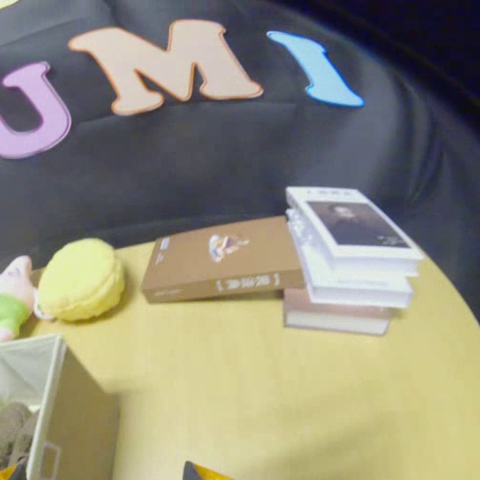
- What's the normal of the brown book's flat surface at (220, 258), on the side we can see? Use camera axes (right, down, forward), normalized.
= (-0.24, -0.83, -0.51)
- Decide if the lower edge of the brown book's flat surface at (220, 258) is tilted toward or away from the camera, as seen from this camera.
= toward
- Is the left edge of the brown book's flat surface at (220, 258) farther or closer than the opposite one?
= farther
